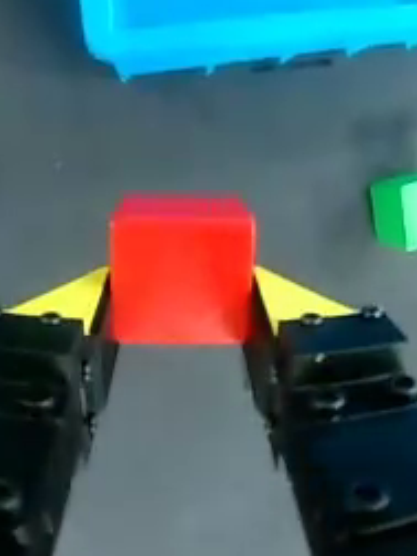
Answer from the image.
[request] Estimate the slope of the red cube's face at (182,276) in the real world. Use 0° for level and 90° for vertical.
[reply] 5 degrees
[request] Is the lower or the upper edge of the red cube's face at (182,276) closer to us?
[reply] upper
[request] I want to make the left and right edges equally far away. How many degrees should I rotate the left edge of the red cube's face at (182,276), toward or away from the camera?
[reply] turn it 1 degree away from the camera
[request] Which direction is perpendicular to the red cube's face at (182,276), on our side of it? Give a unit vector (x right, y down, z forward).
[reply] [0.07, 0.30, -0.95]
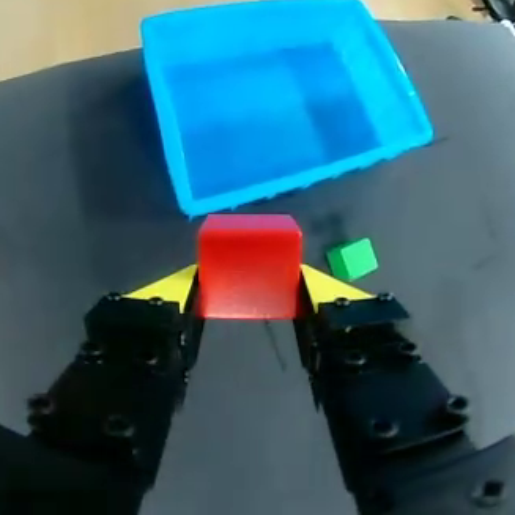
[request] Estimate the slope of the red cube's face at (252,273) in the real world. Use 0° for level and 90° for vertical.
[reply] 26 degrees
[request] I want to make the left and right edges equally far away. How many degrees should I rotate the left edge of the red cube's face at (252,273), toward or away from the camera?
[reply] turn it 1 degree away from the camera
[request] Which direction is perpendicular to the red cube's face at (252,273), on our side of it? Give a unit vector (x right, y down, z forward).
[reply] [0.04, 0.37, -0.93]
